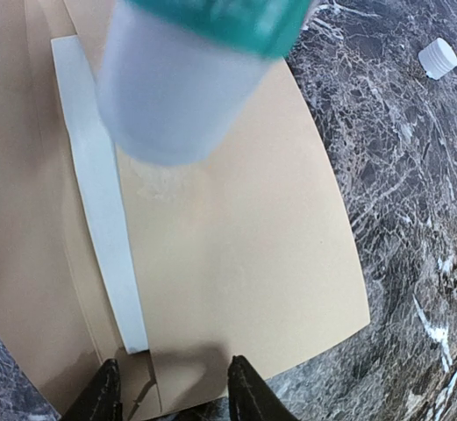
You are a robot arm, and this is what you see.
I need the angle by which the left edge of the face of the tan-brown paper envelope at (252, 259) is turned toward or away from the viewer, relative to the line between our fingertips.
Toward by 7°.
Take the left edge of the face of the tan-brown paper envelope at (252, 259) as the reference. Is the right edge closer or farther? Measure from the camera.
Farther.
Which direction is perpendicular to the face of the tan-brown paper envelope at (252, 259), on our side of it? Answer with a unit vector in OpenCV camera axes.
[0.30, -0.15, -0.94]
